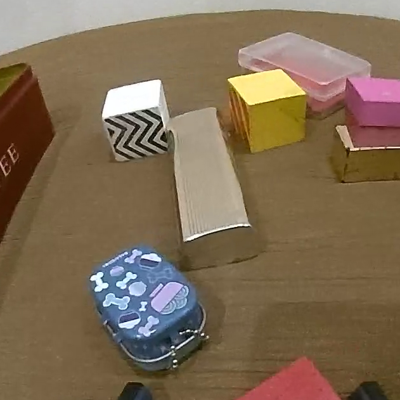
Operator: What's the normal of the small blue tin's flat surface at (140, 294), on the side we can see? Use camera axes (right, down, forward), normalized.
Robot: [-0.11, -0.76, -0.65]
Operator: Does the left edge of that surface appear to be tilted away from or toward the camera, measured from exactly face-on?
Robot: away
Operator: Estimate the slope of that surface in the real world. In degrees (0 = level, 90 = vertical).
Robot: 5 deg
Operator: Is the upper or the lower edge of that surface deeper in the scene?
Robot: upper
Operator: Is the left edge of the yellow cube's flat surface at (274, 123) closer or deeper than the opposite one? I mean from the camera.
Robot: closer
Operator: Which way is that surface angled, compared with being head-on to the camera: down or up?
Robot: down
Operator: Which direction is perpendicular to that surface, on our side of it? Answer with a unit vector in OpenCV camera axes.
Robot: [0.28, 0.58, -0.76]
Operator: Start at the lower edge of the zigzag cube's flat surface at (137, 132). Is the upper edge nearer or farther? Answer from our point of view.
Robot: nearer
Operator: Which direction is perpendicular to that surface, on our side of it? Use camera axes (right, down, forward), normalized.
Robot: [0.07, 0.64, -0.76]
